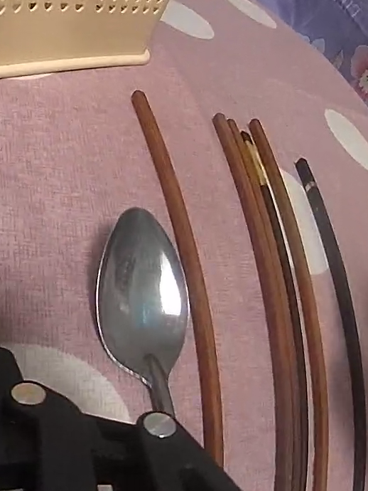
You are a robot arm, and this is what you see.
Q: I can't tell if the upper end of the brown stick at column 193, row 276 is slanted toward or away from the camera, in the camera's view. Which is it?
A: Away from the camera.
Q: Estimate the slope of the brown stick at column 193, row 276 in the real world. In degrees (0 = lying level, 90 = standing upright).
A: 0°.
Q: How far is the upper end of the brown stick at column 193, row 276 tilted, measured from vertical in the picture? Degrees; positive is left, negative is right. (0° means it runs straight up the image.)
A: 12
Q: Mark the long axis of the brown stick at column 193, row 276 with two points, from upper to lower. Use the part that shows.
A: column 136, row 90 and column 214, row 468
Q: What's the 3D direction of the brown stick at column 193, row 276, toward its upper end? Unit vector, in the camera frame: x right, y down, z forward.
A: [-0.24, -0.85, 0.47]
